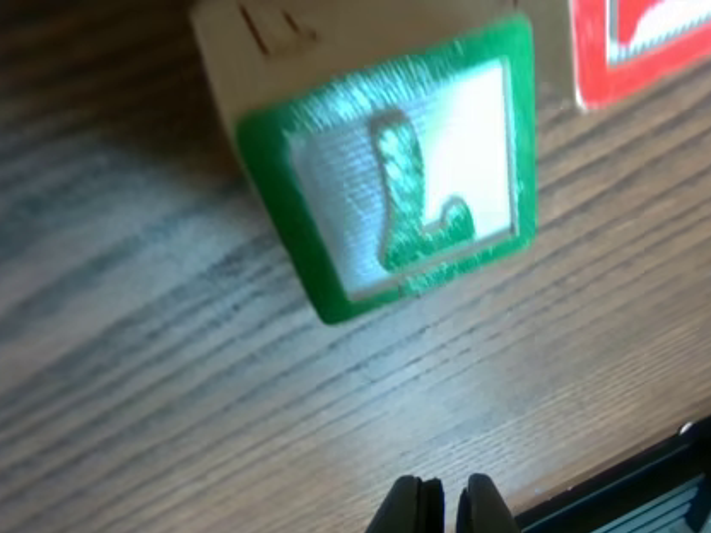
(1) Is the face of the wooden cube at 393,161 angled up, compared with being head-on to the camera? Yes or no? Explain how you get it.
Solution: Normal (right, down, forward): (0.29, 0.61, -0.74)
Result: no
